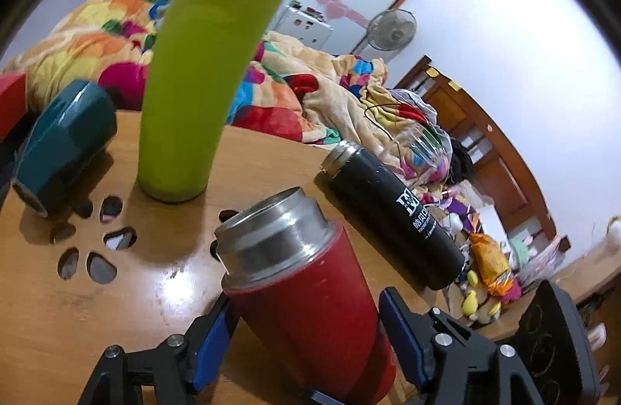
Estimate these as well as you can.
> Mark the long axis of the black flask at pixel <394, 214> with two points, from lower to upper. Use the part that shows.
<453, 281> and <329, 152>
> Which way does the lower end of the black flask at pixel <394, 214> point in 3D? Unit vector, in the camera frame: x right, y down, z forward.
(0.73, 0.68, -0.08)
